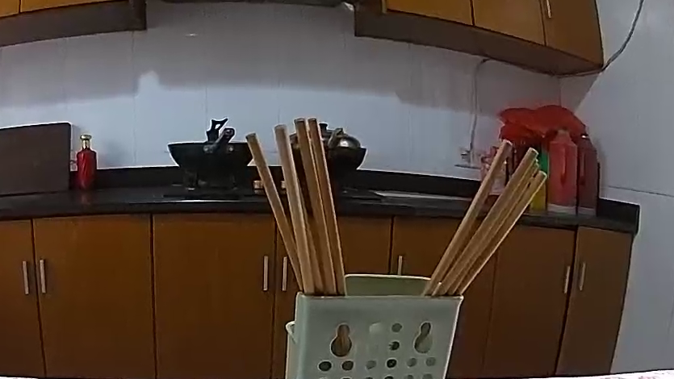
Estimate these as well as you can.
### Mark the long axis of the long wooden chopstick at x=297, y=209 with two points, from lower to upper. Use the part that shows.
x=310, y=294 and x=281, y=125

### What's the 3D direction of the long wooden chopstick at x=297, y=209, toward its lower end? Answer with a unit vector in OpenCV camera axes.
[0.10, 0.87, 0.48]

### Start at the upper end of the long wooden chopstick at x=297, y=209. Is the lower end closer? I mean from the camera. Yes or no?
No.

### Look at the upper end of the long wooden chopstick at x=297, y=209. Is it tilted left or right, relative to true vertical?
Left.

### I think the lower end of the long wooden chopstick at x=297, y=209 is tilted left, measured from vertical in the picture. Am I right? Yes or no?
No.

